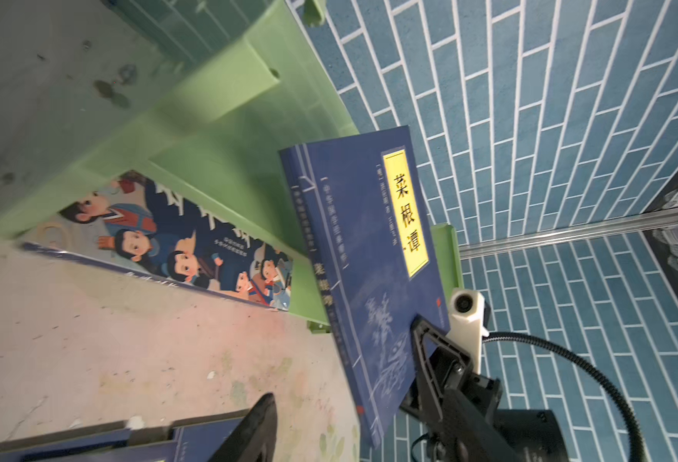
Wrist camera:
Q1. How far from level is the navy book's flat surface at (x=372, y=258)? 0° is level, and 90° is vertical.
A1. 17 degrees

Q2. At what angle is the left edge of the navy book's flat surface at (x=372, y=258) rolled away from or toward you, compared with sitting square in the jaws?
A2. 50 degrees toward

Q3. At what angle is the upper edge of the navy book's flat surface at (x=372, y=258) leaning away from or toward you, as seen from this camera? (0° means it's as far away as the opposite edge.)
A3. 2 degrees away

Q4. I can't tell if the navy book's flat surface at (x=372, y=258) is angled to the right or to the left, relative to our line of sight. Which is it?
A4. right

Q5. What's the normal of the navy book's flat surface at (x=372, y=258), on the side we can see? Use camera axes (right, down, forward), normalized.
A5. (0.72, -0.09, -0.69)

